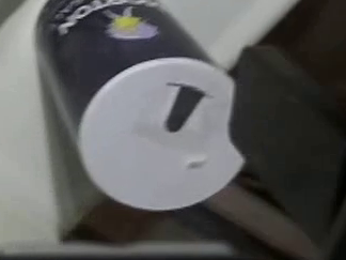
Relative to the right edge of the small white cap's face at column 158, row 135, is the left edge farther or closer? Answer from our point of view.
closer

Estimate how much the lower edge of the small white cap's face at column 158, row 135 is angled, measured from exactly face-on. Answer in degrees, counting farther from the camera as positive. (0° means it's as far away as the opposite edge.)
33

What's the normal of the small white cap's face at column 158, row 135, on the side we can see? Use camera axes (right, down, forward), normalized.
x=0.23, y=0.52, z=-0.82

